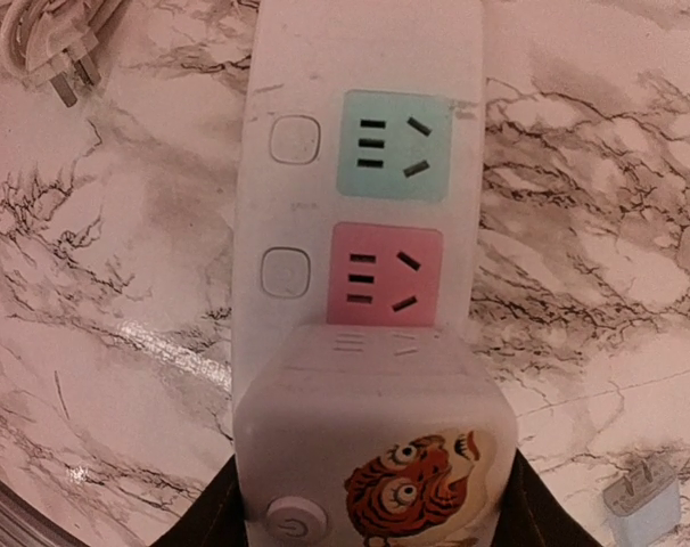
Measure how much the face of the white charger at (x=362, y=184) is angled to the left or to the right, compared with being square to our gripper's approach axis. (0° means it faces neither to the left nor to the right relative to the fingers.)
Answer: To the left by 1 deg
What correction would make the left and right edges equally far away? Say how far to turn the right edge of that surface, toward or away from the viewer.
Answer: 0 deg
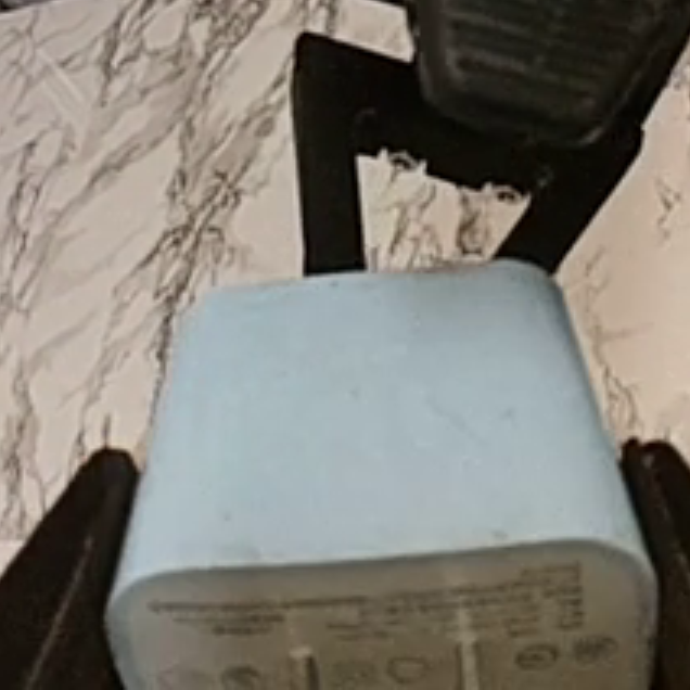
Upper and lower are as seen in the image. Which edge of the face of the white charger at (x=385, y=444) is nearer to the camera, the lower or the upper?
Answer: The lower edge
